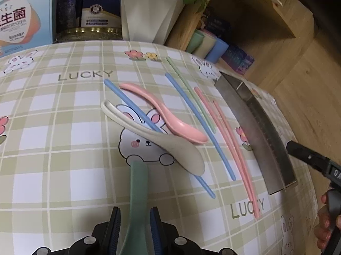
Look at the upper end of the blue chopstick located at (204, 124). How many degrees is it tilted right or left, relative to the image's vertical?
33 degrees left
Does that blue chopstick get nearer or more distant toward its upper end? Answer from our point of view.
More distant
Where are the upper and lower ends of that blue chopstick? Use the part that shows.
(166, 73) and (234, 180)
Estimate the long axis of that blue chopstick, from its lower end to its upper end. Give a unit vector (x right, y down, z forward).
(-0.44, -0.79, 0.44)
